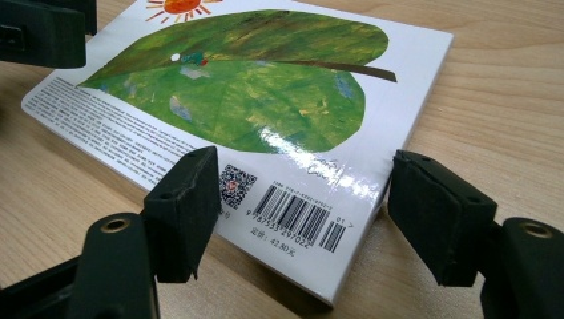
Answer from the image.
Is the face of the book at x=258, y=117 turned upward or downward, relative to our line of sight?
Up.
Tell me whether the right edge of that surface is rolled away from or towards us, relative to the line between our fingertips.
Towards.
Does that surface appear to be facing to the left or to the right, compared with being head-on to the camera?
Left.
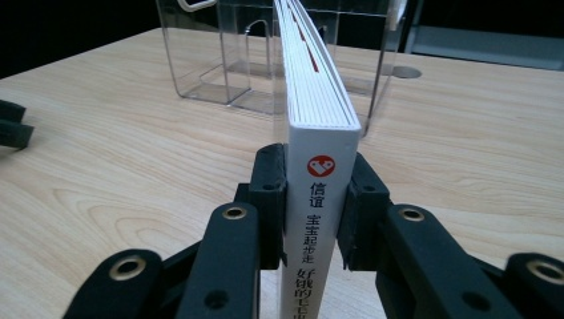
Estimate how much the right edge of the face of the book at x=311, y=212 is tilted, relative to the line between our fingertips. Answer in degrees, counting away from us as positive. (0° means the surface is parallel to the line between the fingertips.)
1
